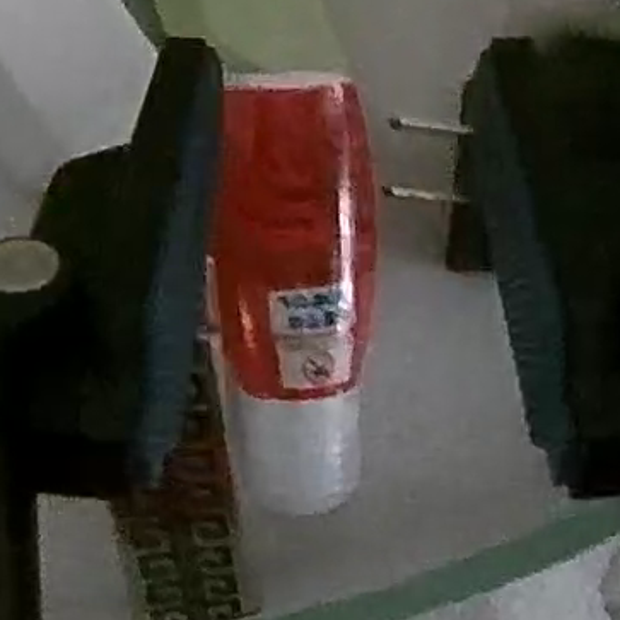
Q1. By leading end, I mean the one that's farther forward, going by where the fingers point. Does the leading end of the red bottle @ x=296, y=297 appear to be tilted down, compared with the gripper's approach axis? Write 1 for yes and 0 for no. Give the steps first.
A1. Ends: upper x=299, y=77; lower x=294, y=514
Axis, lower to upper (right, down, forward): x=0.01, y=-0.95, z=-0.32
Fingers: x=0.01, y=-0.68, z=0.73
Result: 0

